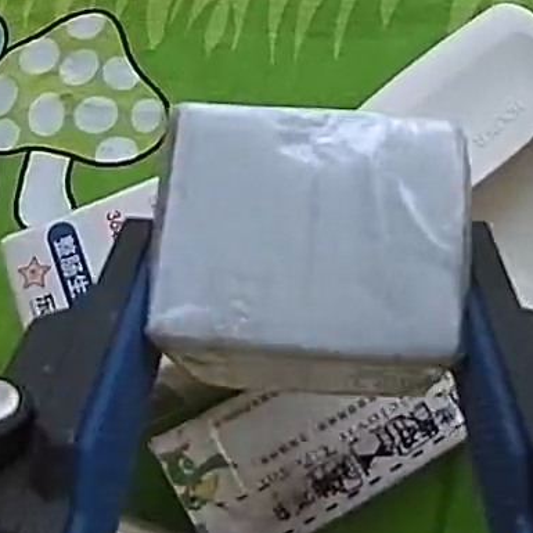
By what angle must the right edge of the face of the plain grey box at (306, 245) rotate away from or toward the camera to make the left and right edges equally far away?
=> turn it away from the camera by 1°
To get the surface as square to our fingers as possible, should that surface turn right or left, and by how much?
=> turn it right by 2°
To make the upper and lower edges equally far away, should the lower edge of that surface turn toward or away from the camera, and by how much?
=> turn it away from the camera by 15°
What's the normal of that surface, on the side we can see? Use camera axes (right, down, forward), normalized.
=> [-0.06, -0.24, -0.97]
